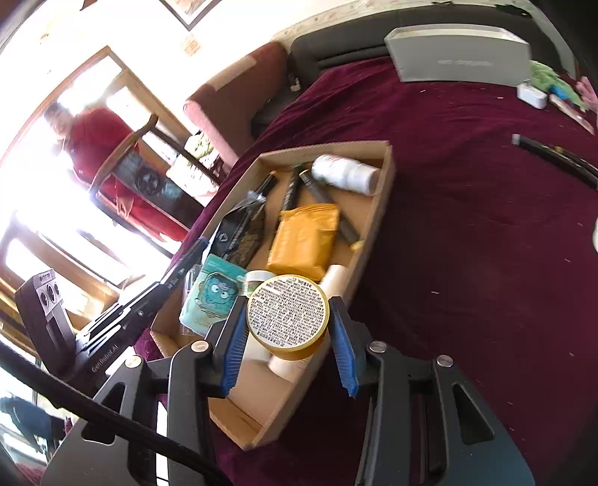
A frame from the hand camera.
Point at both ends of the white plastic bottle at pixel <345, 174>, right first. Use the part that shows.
<377, 184> and <312, 164>
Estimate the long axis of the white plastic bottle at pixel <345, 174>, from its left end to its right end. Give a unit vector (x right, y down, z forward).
x=0.67, y=0.41, z=-0.62
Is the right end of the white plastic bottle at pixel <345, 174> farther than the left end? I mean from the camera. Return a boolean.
False
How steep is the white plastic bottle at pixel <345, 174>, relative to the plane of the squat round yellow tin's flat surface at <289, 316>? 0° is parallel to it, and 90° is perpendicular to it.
10 degrees
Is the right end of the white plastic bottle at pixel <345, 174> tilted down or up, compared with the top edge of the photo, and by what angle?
Down by 16 degrees
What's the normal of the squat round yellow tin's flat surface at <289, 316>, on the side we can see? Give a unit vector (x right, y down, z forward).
x=-0.02, y=-0.67, z=-0.74
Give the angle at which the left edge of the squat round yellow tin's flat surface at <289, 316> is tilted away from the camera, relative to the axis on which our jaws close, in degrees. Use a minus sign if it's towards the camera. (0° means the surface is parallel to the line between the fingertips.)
4
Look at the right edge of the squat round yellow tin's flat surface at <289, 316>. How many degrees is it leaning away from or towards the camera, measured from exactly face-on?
Towards the camera by 3 degrees
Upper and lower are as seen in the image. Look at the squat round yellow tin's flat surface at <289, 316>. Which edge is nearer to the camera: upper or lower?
The lower edge
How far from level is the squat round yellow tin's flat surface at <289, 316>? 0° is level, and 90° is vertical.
26 degrees
